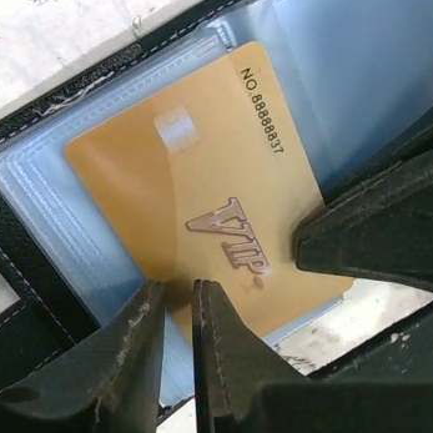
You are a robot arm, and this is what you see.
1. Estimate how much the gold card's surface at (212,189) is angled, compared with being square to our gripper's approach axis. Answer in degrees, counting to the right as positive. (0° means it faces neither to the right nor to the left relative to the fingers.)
21
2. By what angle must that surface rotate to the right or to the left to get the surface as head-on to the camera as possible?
turn it left by 20 deg
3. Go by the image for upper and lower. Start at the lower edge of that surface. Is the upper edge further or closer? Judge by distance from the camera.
closer
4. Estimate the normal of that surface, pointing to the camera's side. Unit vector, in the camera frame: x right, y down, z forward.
x=0.34, y=0.31, z=-0.89
